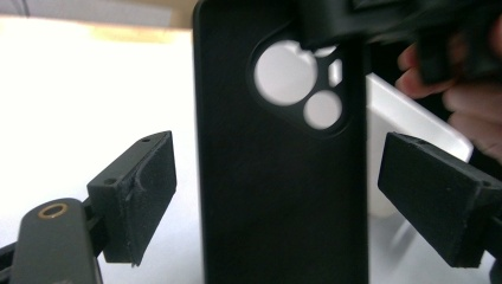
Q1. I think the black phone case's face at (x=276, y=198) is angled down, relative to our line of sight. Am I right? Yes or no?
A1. no

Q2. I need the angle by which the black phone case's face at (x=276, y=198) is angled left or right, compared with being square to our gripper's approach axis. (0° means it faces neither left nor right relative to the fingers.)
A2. right by 7 deg

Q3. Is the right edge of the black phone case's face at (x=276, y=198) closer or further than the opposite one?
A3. further

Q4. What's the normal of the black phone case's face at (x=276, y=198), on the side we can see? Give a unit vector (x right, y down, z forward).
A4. (0.10, -0.35, -0.93)

